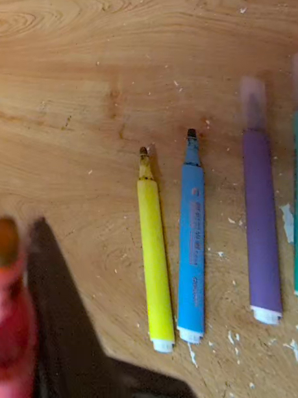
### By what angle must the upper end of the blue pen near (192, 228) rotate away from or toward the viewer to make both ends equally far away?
Turn it 5 deg toward the viewer.

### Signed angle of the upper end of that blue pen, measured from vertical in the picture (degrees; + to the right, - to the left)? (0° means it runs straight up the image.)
1

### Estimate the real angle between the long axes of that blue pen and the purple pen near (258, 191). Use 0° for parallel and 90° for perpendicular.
1 deg.

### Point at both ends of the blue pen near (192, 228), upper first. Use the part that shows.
(193, 129) and (191, 344)

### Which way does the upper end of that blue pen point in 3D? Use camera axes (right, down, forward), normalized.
x=0.12, y=-0.99, z=0.12

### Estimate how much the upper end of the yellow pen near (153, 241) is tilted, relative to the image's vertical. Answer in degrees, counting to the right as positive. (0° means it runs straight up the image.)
-6

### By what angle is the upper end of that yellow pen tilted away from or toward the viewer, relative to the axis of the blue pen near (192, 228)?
7 deg away from the viewer.

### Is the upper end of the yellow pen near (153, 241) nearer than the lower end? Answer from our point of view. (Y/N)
N

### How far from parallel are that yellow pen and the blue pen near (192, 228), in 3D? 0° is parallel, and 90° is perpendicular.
12 deg.

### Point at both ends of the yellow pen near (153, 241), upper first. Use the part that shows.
(143, 147) and (164, 352)

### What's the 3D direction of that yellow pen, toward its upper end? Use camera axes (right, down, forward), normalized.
x=-0.04, y=-0.97, z=0.25

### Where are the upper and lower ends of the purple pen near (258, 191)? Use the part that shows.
(251, 77) and (267, 323)

